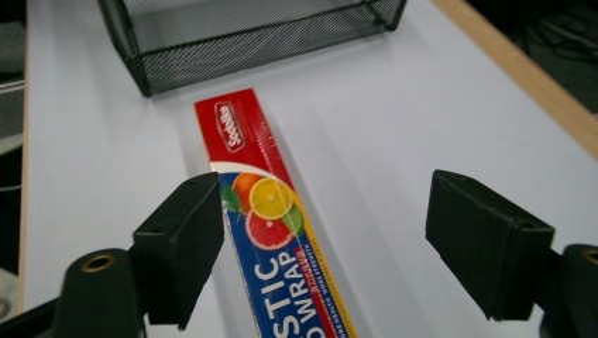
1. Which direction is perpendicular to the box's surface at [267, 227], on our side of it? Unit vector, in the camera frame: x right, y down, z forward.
(0.01, -0.50, -0.87)
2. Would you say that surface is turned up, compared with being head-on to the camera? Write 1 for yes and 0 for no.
1
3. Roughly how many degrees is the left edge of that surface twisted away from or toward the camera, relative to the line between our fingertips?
0 degrees.
